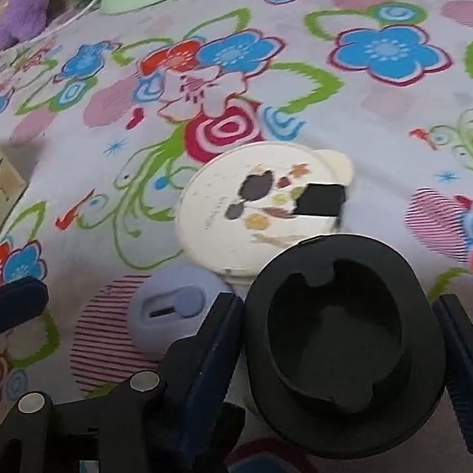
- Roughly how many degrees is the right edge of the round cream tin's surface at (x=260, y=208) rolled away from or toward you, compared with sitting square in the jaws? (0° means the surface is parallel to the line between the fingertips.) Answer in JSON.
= {"direction": "toward", "degrees": 5}
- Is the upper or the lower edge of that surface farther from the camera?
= the upper edge
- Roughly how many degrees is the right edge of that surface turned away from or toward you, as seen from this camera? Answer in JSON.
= {"direction": "toward", "degrees": 17}
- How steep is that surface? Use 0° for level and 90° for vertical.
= 1°
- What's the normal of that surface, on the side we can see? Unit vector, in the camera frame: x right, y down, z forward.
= (-0.28, -0.56, -0.78)
